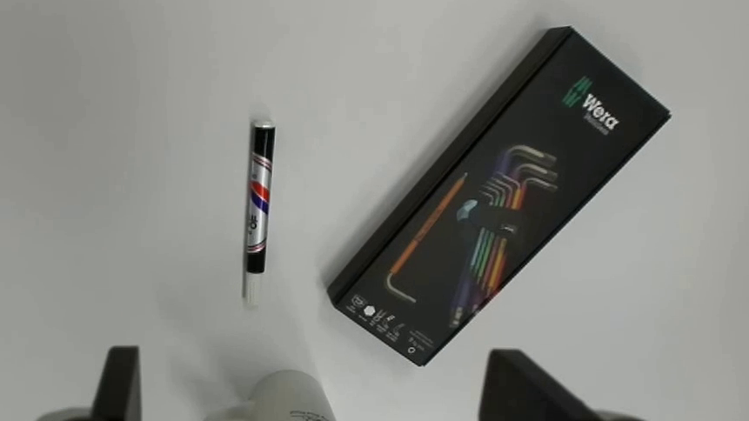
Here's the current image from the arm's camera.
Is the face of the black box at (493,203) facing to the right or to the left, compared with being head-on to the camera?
right
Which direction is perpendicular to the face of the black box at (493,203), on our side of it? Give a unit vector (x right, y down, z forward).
[0.19, 0.24, -0.95]
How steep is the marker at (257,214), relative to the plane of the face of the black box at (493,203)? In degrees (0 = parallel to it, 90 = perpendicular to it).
2 degrees
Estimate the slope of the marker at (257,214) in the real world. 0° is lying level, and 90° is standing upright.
1 degree
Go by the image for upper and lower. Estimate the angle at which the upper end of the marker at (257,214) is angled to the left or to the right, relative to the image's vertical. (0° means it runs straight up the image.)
4 degrees right
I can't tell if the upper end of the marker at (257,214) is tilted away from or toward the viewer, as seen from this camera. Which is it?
toward
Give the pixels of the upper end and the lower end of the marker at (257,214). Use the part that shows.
(263,120) and (252,305)
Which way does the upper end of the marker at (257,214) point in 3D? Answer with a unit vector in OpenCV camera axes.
[0.11, -0.96, -0.25]
